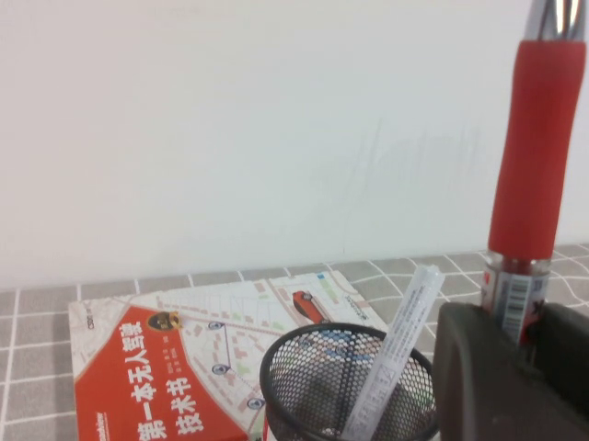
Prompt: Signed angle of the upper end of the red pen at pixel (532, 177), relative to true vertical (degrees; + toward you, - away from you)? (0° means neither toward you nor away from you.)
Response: -5

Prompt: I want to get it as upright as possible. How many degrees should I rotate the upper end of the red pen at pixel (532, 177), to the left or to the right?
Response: Turn it 7 degrees right.

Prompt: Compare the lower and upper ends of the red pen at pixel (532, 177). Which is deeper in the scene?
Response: Lower.

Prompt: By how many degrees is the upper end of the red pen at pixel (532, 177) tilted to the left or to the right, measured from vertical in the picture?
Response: 9 degrees right.

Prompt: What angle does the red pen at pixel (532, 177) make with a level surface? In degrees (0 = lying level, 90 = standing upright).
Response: 81 degrees.

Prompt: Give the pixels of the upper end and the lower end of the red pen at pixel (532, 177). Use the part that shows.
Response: (560, 0) and (505, 340)

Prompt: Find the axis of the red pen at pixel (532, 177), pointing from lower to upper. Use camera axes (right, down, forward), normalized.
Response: (0.04, -0.96, -0.28)

